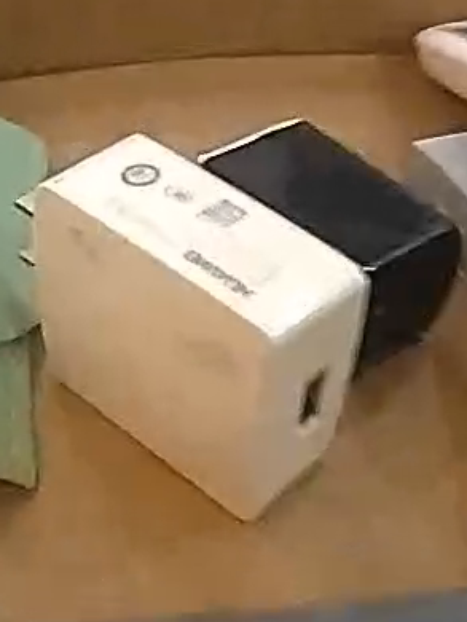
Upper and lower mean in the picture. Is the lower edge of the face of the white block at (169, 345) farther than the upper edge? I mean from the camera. yes
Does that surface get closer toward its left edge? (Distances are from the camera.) no
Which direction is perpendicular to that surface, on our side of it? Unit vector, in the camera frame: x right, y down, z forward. x=-0.65, y=0.49, z=-0.58
